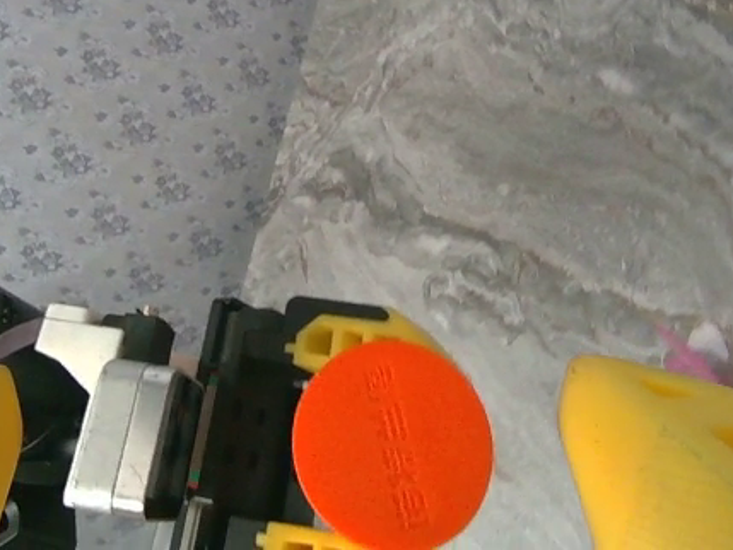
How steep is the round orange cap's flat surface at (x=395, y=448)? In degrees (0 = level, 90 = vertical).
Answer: 52°
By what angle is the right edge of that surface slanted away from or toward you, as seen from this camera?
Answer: 5° away from me
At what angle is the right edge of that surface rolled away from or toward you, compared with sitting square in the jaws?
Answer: 3° toward me
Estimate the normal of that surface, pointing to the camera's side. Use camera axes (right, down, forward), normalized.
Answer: x=0.05, y=-0.23, z=-0.97
